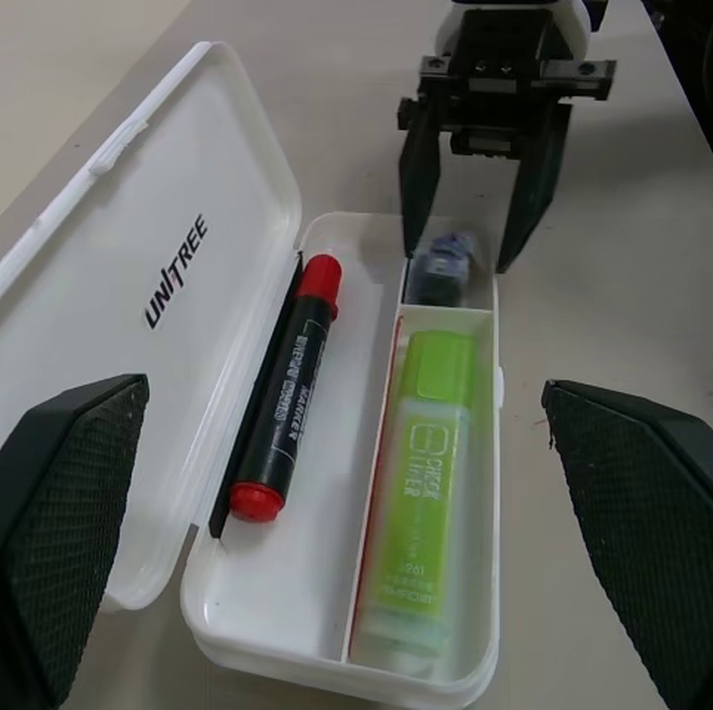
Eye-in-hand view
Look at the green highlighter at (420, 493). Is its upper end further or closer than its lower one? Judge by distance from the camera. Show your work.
Ends: upper (443, 331); lower (393, 671)
Axis, lower to upper (right, down, forward): (0.19, -0.77, 0.61)
Result: Further.
